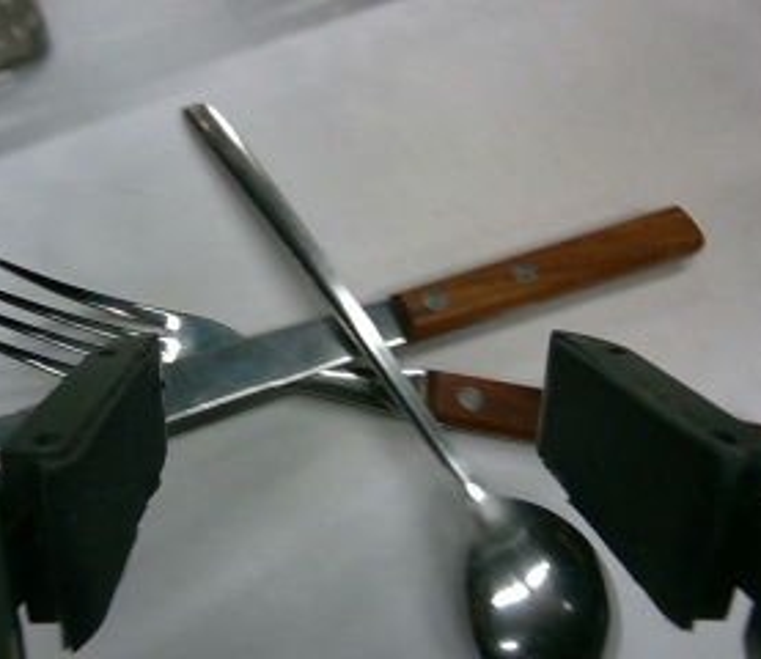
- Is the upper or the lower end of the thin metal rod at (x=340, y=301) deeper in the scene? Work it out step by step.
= Ends: lower (x=481, y=503); upper (x=198, y=98)
Axis, upper to lower (right, down, forward): [0.56, 0.80, -0.21]
Result: The upper end.
